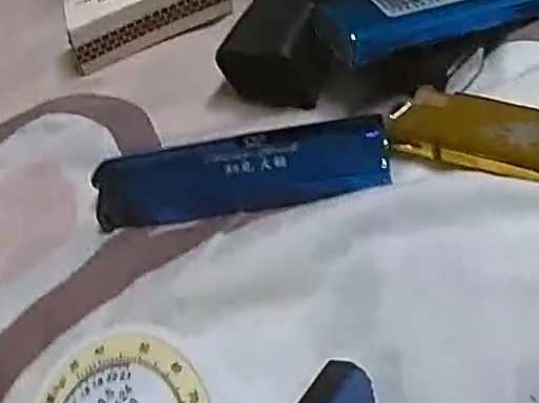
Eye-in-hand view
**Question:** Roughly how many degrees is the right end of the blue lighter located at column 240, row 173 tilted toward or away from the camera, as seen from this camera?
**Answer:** 13° toward the camera

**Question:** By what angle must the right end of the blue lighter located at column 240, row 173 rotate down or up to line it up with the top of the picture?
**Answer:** turn it 10° down

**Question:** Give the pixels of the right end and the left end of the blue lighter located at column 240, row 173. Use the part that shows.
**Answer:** column 388, row 148 and column 94, row 201

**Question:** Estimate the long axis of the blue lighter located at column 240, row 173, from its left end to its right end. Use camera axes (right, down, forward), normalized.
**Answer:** (0.97, -0.16, -0.18)

